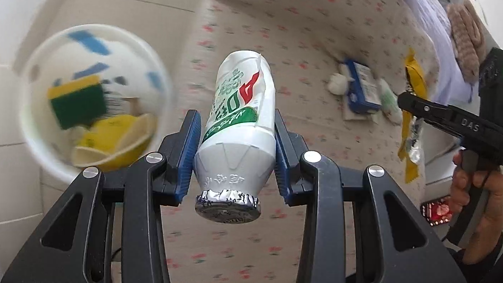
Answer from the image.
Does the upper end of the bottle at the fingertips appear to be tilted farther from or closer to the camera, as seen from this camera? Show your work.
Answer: Ends: upper (253, 51); lower (221, 222)
Axis, lower to upper (right, down, forward): (0.11, -0.85, 0.52)
Result: Farther.
